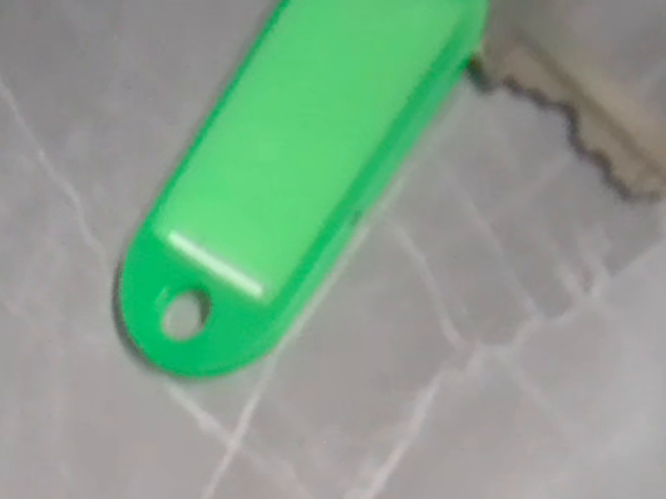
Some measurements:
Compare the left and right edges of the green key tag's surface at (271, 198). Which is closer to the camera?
right

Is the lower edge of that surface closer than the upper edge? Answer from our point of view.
yes

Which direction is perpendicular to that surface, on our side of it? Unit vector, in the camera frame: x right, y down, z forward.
[-0.12, -0.47, -0.88]

